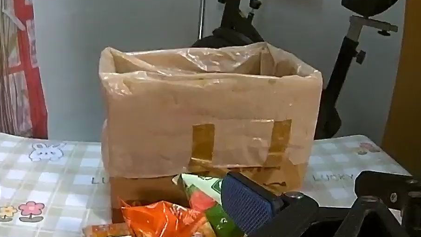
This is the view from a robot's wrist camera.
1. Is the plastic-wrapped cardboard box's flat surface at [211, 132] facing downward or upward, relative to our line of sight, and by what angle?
down by 27 deg
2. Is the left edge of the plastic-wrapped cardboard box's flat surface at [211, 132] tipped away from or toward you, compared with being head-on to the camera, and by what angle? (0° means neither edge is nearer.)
toward by 15 deg
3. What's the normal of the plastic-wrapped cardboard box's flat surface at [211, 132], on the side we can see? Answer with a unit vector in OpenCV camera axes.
x=0.23, y=0.41, z=-0.88
